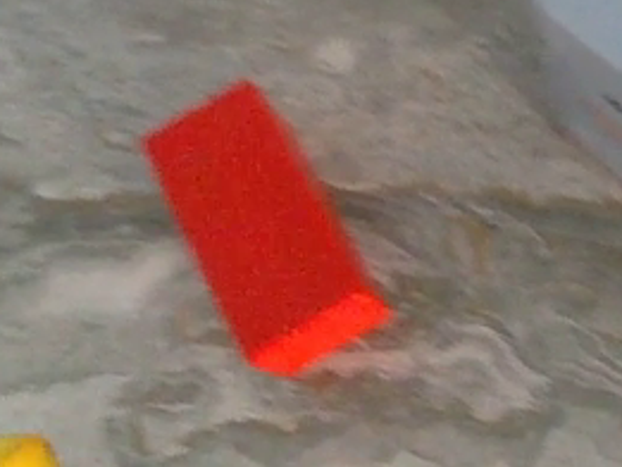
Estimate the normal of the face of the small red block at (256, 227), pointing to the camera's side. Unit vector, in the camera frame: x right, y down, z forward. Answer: x=-0.23, y=-0.24, z=-0.94
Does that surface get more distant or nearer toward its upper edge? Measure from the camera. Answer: more distant
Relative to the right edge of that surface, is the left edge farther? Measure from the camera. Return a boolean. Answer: true
